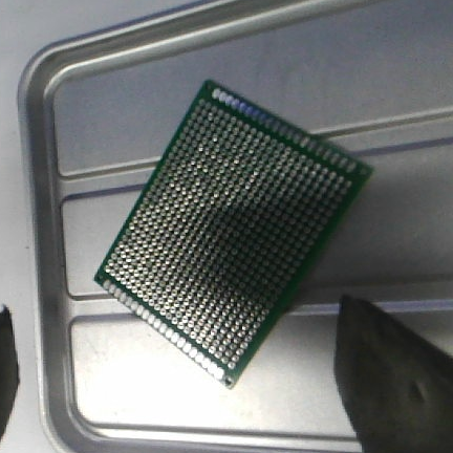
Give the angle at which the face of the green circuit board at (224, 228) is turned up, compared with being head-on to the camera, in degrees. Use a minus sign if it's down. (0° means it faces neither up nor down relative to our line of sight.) 1
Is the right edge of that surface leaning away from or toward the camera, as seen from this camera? toward
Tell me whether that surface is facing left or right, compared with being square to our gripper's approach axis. left
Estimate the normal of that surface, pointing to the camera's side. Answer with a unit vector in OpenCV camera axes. [-0.28, -0.01, -0.96]
